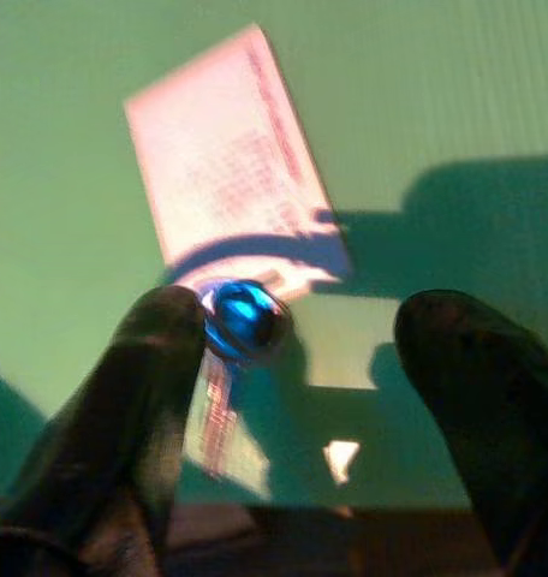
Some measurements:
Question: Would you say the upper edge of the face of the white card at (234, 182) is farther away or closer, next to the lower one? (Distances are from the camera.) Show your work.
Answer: Normal (right, down, forward): (-0.32, -0.12, -0.94)
Result: farther away

